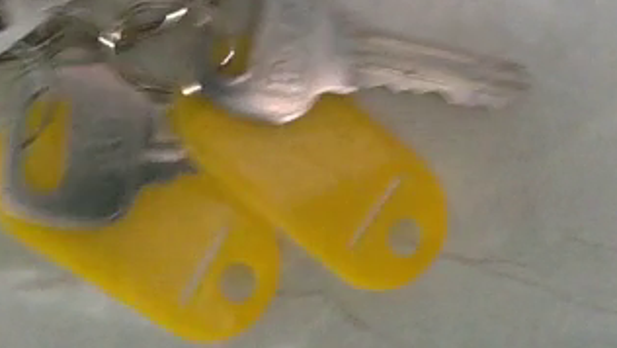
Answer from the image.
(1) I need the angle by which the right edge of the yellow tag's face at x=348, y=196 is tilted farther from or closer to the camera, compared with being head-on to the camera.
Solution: farther by 17°
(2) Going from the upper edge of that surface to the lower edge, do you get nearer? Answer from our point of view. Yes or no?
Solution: no
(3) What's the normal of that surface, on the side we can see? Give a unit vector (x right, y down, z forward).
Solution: [0.22, 0.30, -0.93]
